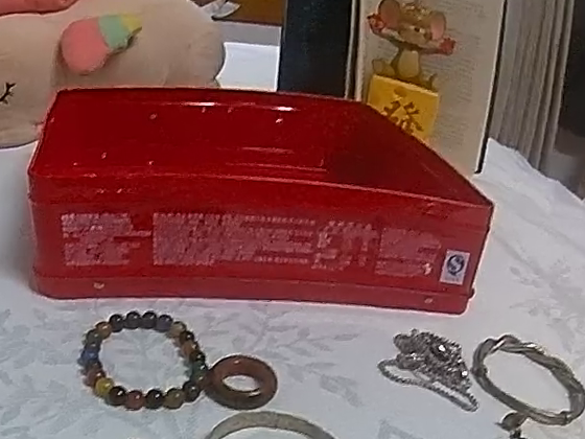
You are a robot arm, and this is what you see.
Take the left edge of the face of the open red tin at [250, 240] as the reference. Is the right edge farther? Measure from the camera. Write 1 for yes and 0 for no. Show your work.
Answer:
Normal (right, down, forward): (0.22, 0.38, -0.90)
Result: 1
